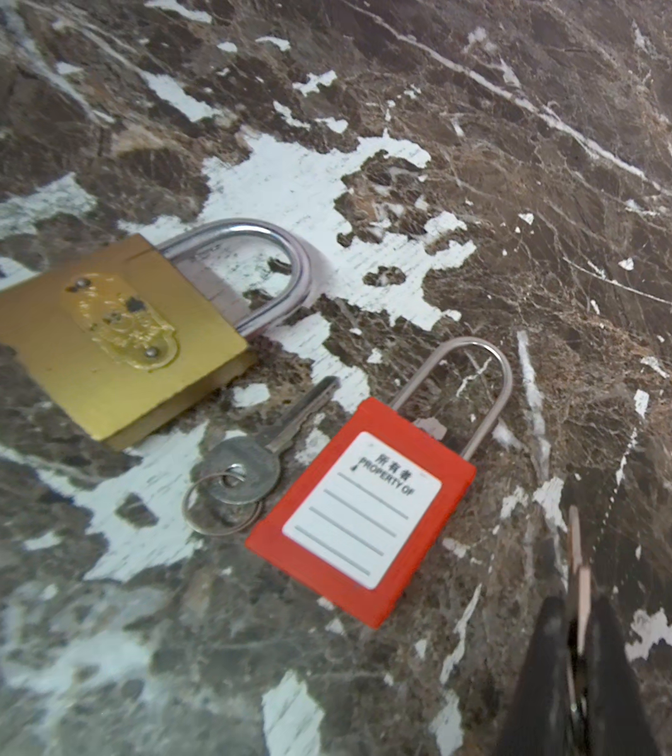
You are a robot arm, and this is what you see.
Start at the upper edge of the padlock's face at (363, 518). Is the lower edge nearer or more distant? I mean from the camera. Nearer
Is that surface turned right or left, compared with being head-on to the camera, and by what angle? 4° left
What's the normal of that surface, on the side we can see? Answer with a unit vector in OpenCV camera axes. (-0.11, -0.41, -0.91)
